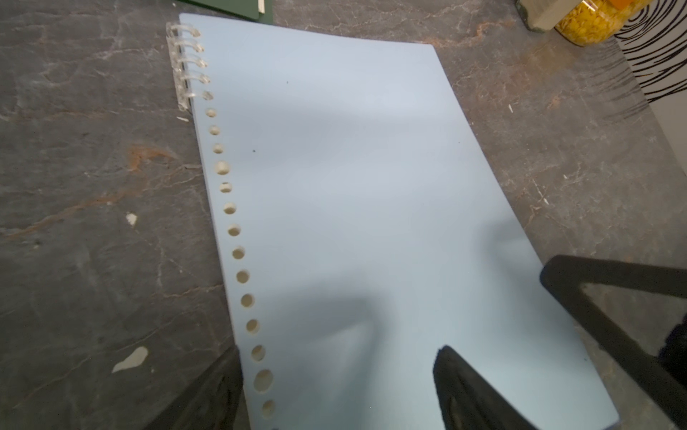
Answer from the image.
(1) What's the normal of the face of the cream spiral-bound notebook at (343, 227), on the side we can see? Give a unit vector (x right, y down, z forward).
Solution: (0.32, -0.31, -0.90)
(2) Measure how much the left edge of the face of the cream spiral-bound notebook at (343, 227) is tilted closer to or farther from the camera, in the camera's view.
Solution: Closer by 19°
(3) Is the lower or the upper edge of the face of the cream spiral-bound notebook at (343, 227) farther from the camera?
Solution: Upper
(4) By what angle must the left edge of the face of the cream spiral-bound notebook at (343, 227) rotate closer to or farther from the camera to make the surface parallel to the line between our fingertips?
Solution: Turn it farther from the camera by 18°
